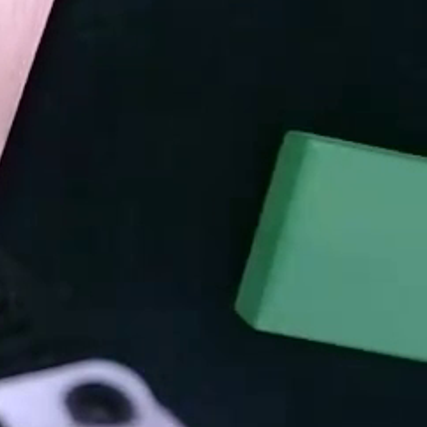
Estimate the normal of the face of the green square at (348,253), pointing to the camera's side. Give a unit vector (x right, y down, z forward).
[0.40, 0.30, -0.87]
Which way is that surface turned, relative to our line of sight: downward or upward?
downward
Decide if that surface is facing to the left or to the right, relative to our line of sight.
to the right
